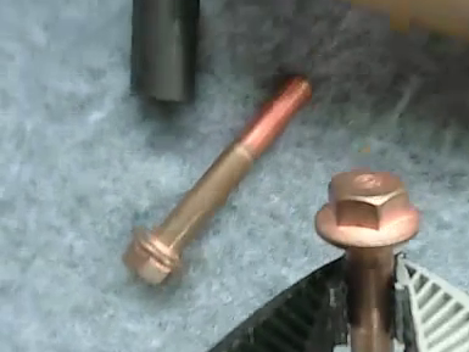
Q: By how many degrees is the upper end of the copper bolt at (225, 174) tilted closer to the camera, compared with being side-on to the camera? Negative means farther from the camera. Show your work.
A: Ends: upper (305, 80); lower (138, 275)
Axis, lower to upper (right, down, forward): [0.63, -0.77, 0.01]
Result: 0
